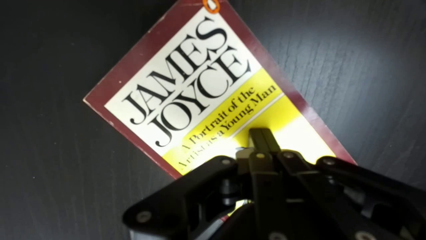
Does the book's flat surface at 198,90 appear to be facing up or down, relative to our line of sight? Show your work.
Normal (right, down, forward): x=0.03, y=0.31, z=-0.95
Result: Down.
